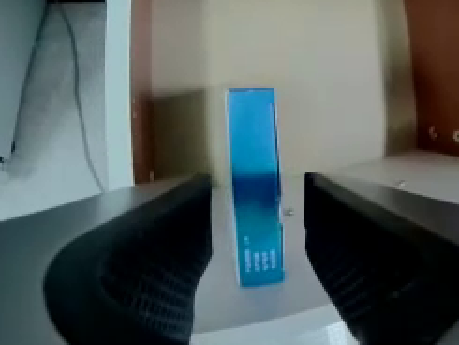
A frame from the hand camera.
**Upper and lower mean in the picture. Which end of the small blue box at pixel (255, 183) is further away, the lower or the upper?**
the lower end

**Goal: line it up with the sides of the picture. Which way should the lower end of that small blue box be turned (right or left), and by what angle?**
turn it left by 4 degrees

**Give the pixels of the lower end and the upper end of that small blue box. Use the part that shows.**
(263, 287) and (249, 88)

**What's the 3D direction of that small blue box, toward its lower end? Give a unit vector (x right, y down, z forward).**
x=0.07, y=0.96, z=0.28

